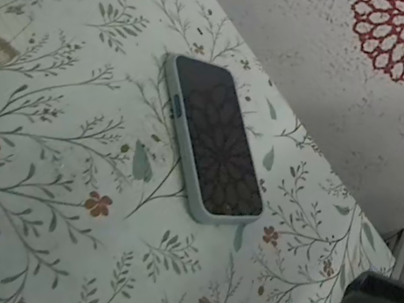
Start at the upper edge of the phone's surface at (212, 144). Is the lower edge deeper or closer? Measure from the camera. closer
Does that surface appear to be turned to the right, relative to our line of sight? yep
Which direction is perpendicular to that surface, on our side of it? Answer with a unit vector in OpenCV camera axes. x=0.66, y=-0.45, z=-0.60
